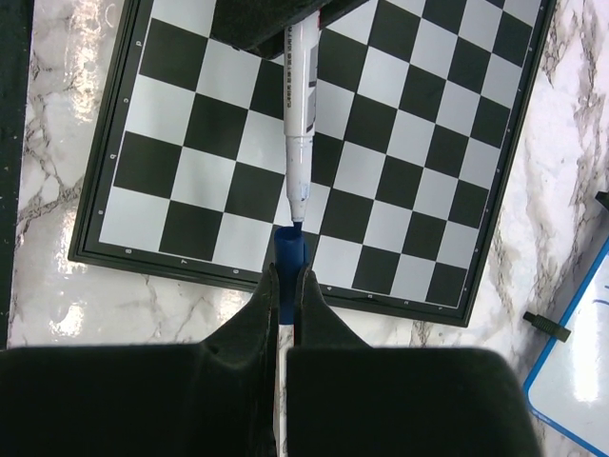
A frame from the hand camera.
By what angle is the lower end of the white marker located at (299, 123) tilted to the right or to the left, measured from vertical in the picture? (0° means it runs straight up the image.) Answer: 2° left
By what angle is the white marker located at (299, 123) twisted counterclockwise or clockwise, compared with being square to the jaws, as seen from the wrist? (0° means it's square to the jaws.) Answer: 3° CW
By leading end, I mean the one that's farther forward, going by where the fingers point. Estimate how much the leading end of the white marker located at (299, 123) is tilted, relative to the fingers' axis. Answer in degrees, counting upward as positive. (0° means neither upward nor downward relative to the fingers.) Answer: 64
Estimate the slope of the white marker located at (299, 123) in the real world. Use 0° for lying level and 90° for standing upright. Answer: 16°
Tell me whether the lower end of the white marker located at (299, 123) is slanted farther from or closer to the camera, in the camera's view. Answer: Farther
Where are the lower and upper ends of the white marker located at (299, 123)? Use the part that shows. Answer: (297, 222) and (302, 11)
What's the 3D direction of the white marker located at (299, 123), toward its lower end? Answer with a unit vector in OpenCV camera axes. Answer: x=-0.03, y=0.92, z=0.39
